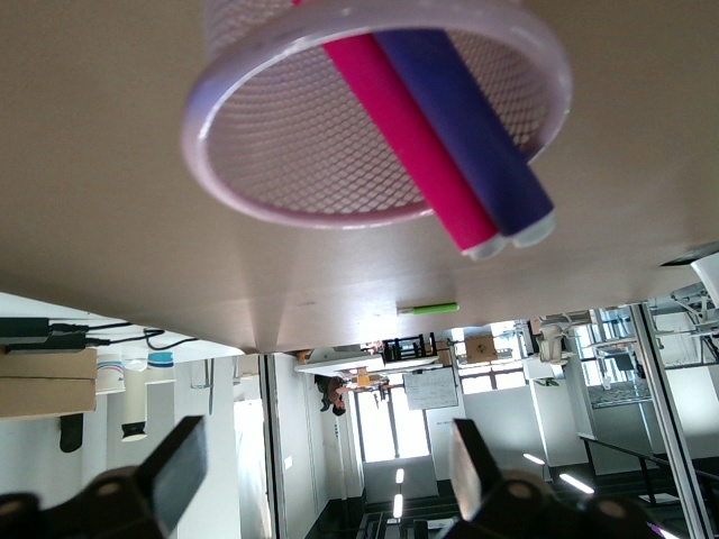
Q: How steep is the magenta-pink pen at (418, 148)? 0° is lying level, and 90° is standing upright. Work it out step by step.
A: Ends: lower (489, 257); upper (341, 30)
Axis, upper to lower (right, down, forward): x=0.58, y=0.79, z=0.19
Up: x=0.12, y=0.96, z=-0.27
Result: 51 degrees
